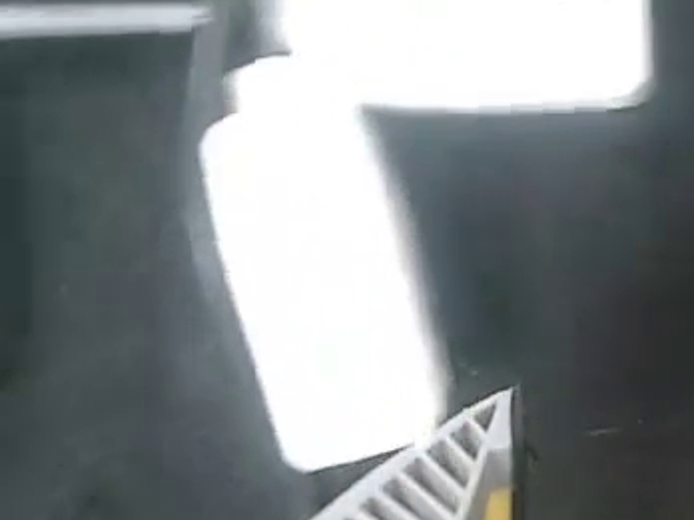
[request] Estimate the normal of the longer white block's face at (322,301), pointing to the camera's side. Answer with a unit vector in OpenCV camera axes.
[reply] [-0.18, 0.03, -0.98]
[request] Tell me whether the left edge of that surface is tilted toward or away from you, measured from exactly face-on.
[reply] away
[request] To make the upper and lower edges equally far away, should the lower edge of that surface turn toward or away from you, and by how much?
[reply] turn it 4 degrees toward me
